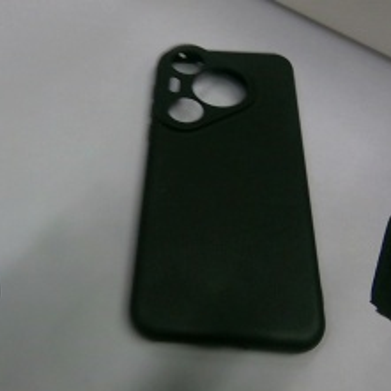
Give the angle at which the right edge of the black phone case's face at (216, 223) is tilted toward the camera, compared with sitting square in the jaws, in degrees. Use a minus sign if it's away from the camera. 1
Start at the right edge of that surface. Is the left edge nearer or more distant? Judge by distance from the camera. nearer
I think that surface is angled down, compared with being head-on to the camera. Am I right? no
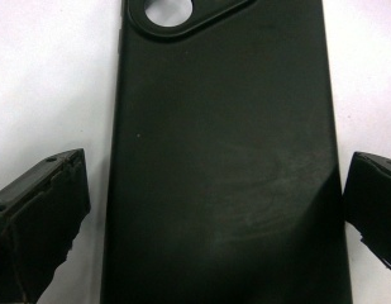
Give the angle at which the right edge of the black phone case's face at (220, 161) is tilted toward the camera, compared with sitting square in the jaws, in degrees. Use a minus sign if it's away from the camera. -1
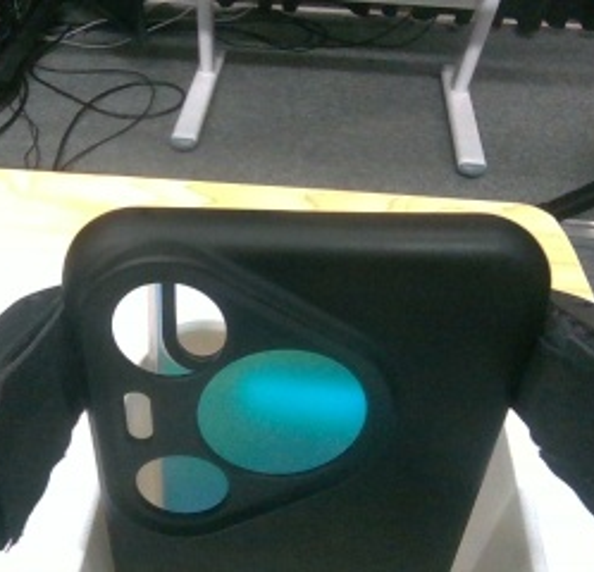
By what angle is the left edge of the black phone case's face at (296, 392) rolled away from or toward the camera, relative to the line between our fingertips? 0 deg
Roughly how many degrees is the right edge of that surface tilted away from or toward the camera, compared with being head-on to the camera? away by 6 deg
